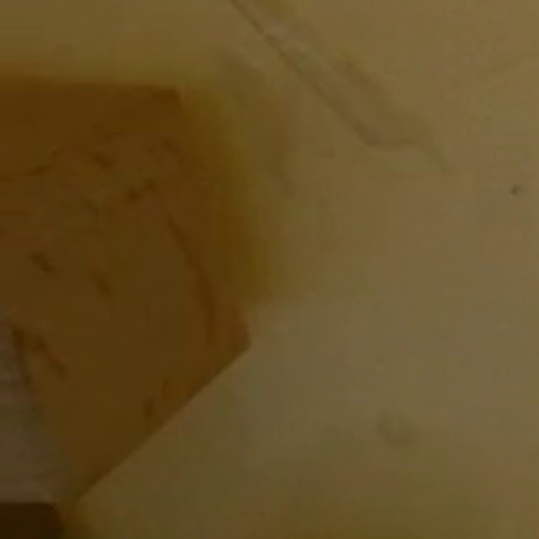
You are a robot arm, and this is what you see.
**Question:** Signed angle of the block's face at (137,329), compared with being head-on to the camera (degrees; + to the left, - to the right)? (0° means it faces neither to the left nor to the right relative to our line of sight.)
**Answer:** -33

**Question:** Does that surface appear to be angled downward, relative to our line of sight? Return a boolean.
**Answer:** True

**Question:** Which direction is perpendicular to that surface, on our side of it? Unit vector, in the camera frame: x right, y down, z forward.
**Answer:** (0.59, 0.19, -0.79)

